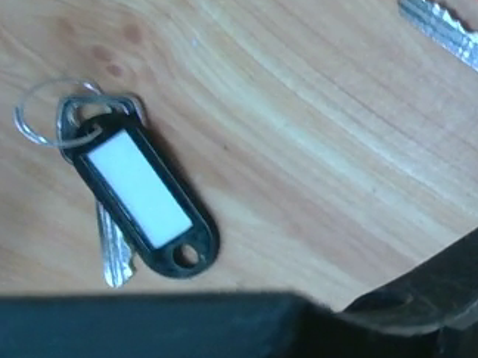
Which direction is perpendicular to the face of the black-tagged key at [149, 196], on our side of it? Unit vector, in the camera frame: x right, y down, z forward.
x=-0.54, y=0.25, z=-0.80
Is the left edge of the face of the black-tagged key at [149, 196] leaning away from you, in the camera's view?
yes
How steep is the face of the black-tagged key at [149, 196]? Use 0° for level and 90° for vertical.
4°
